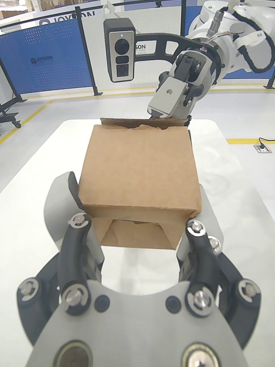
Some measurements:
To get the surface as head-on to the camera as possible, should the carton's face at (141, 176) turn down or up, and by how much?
turn it down by 31 degrees

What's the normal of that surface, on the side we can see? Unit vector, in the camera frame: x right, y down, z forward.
x=-0.01, y=-0.48, z=-0.88

